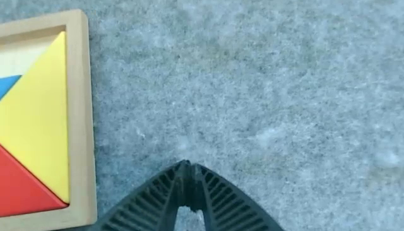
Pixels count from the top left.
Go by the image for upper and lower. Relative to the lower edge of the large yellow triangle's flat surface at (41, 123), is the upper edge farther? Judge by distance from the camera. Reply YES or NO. YES
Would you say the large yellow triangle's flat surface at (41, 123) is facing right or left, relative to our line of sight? Left
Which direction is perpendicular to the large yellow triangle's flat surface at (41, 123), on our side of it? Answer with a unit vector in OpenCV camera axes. (-0.09, -0.24, -0.97)
